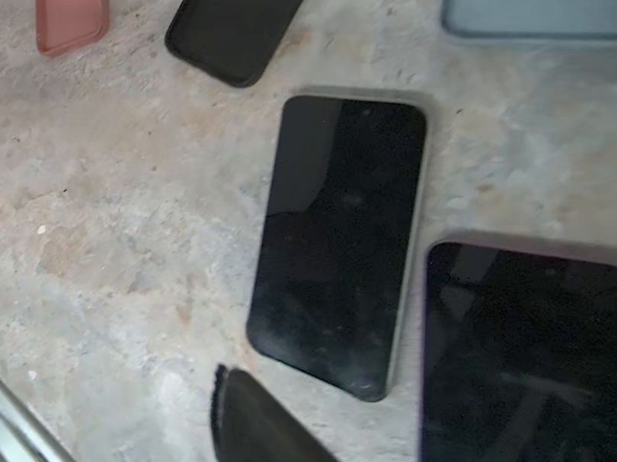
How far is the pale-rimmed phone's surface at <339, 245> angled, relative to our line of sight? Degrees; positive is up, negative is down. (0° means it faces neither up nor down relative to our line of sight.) -1
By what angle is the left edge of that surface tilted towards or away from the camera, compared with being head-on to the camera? 14° away from the camera
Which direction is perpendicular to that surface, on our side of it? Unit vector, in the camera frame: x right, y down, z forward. [-0.29, 0.01, -0.96]
